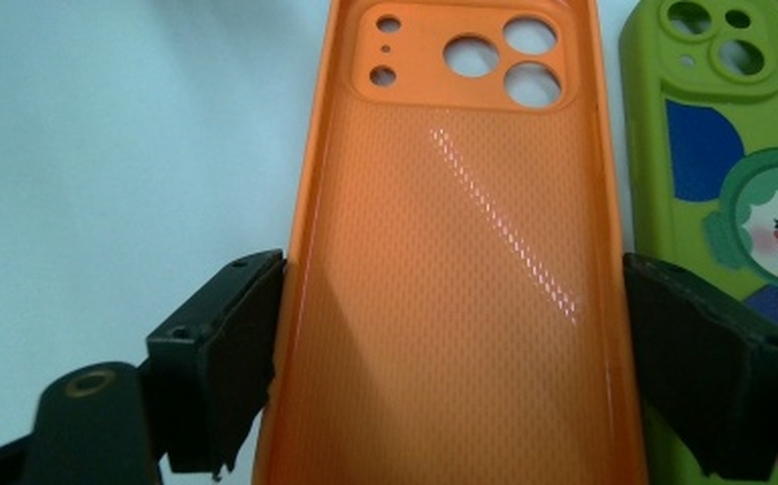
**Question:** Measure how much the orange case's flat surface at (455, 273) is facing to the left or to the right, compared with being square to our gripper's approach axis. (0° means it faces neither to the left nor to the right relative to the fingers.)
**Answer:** 2° left

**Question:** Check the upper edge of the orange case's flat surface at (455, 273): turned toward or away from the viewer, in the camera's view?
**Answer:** Away

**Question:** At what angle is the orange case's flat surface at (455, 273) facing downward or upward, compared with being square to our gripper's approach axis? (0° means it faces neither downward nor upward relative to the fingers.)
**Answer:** 39° up

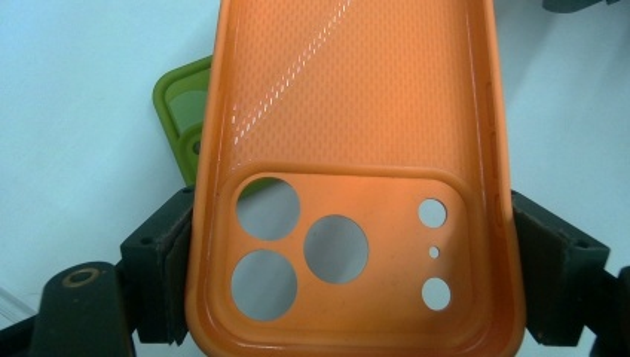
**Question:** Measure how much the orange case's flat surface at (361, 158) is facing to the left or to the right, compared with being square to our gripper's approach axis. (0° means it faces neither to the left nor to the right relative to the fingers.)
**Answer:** 2° right

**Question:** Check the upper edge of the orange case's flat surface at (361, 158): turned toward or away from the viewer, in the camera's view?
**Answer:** Away

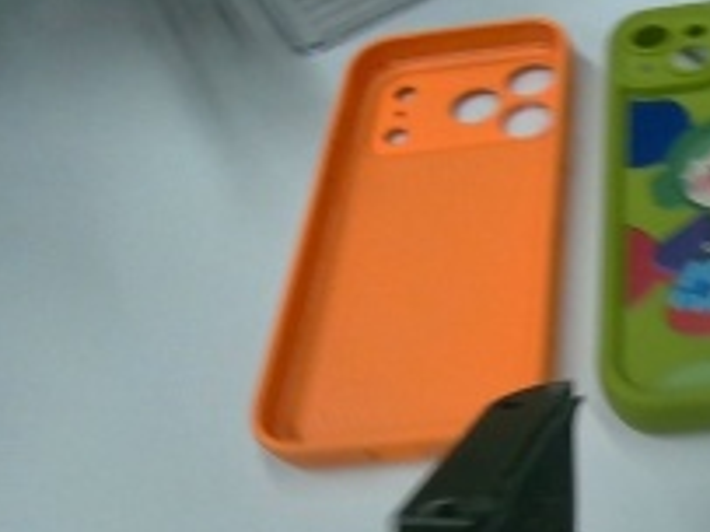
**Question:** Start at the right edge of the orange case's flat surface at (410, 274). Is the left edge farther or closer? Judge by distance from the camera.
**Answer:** Farther

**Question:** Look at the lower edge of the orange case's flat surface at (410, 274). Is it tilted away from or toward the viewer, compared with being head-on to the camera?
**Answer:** Toward

